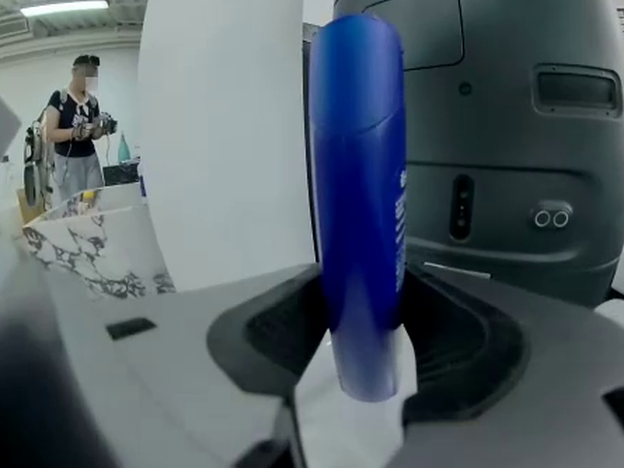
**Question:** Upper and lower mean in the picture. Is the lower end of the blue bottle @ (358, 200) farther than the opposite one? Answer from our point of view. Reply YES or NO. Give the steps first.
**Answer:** Ends: lower (371, 401); upper (350, 14)
Axis, upper to lower (right, down, forward): (0.12, 0.89, 0.44)
Result: YES

